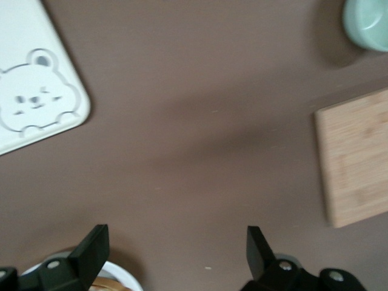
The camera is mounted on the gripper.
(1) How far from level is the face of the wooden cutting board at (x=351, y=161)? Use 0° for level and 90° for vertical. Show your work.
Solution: Normal (right, down, forward): [0.11, 0.27, -0.96]
Up: [0.12, 0.27, -0.96]
Result: 0°
